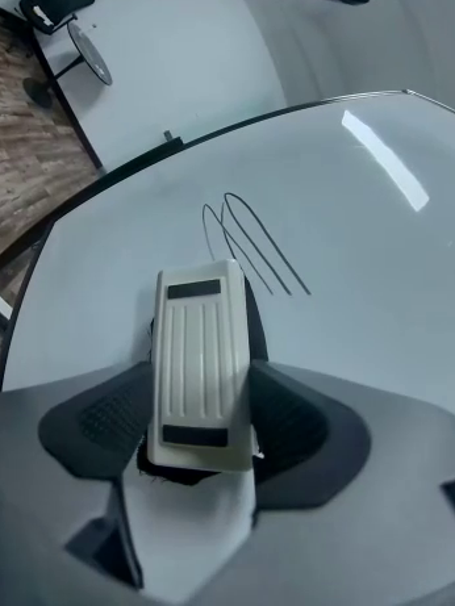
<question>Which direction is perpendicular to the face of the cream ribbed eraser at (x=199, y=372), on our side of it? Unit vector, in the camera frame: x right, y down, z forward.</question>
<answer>x=-0.06, y=-0.28, z=-0.96</answer>
